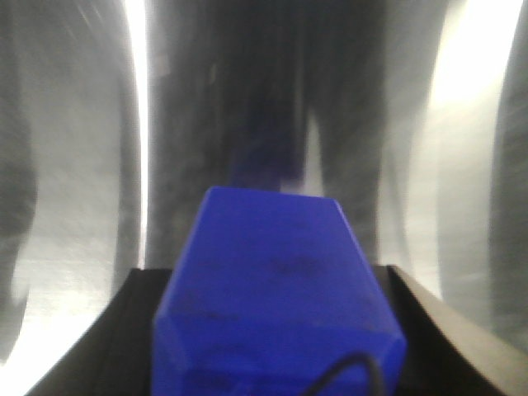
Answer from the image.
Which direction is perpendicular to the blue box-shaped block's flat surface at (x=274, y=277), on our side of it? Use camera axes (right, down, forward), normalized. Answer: (0.08, -0.90, -0.43)
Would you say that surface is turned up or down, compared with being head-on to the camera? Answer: up
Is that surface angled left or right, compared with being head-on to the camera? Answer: right
